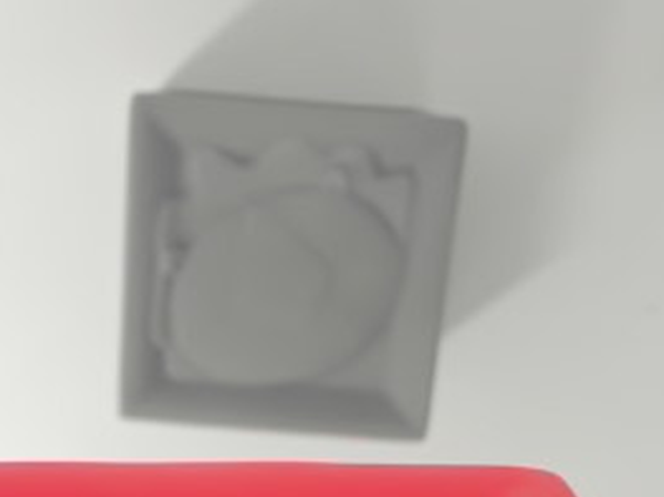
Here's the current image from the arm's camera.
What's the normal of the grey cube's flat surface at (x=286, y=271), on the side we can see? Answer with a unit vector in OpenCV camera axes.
x=0.02, y=0.13, z=-0.99
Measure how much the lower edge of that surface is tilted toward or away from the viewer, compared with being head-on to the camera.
9° away from the viewer
